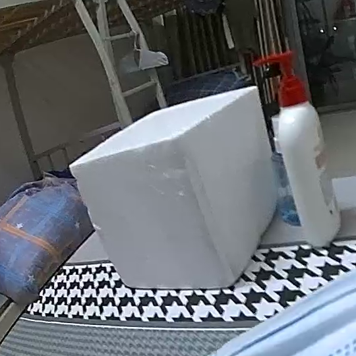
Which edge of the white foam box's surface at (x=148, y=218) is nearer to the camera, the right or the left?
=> right
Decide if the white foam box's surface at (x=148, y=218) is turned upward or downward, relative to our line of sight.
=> down
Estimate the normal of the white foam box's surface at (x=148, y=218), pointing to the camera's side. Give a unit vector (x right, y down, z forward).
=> (-0.52, 0.43, -0.73)
